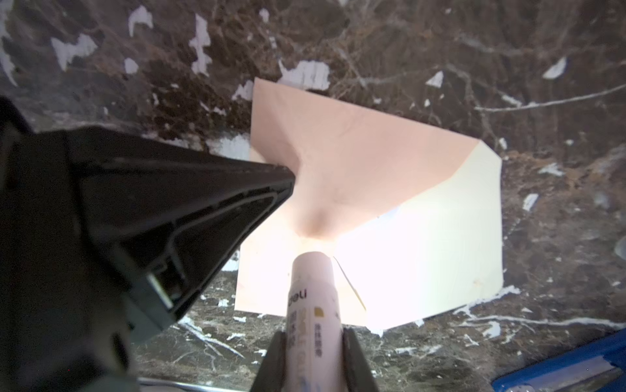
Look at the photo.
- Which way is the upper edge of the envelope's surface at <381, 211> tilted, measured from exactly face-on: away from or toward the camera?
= toward
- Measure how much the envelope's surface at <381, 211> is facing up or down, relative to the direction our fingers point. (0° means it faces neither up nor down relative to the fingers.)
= 4° down
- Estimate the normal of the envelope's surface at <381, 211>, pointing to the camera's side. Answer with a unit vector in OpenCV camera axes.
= (0.01, 0.52, -0.86)
